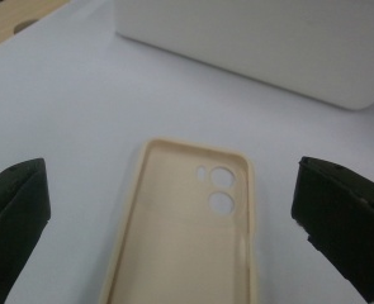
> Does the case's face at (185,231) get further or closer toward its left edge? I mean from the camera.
Closer.
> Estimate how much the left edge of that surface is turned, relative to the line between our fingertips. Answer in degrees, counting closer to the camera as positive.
4
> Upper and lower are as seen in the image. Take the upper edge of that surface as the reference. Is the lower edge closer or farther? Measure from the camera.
Closer.
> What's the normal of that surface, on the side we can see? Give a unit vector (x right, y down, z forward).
(0.20, -0.60, -0.77)
